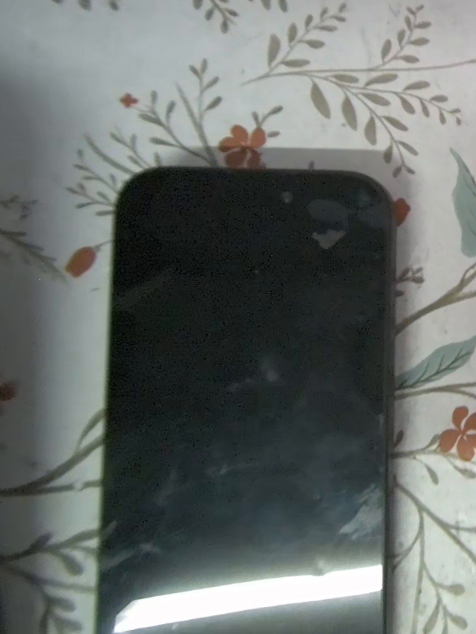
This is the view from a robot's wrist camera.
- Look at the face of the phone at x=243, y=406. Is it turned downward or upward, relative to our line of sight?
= downward
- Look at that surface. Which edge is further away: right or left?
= the left edge
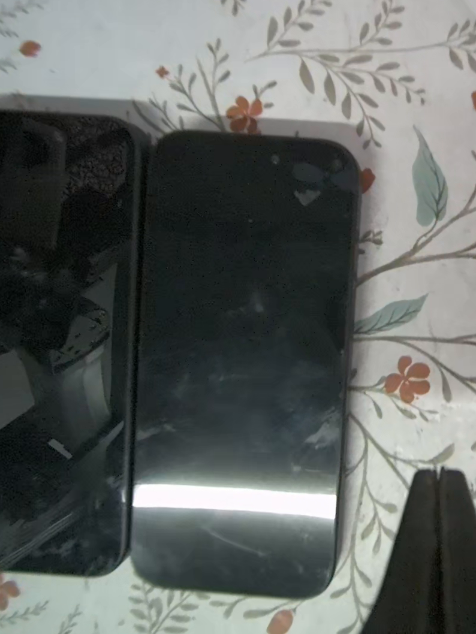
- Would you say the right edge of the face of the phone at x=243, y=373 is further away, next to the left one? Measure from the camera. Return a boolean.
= false
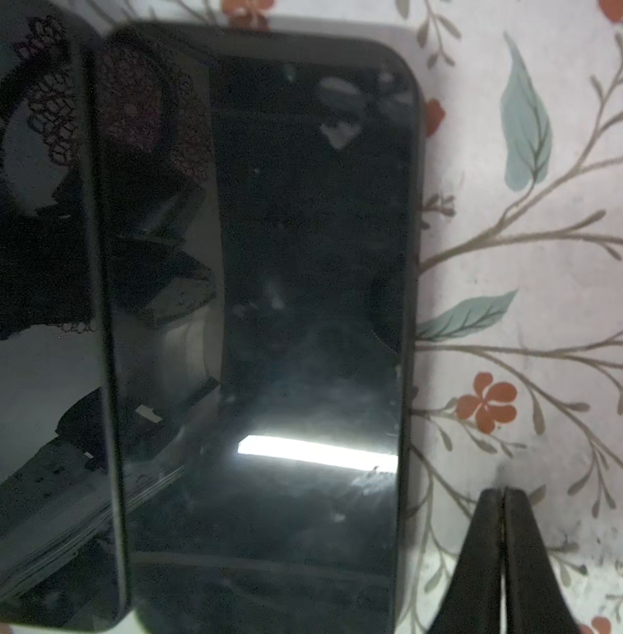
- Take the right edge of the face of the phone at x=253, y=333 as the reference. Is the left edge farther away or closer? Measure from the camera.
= farther away
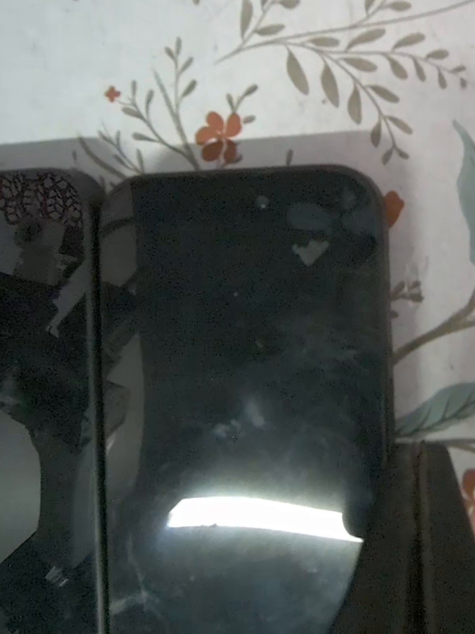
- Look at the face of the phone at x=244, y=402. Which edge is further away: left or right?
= the left edge
